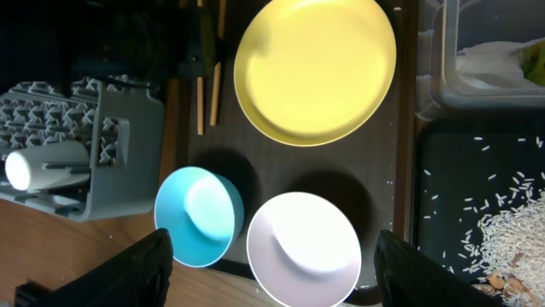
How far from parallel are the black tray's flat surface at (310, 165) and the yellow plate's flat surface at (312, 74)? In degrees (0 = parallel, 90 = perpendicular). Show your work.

Normal (right, down, forward): (-0.38, -0.03, -0.92)
Other normal: (-0.38, -0.03, -0.92)
Result: 0°

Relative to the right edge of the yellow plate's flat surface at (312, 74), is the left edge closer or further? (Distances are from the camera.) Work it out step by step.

Normal (right, down, forward): (-0.38, -0.03, -0.92)
Result: further

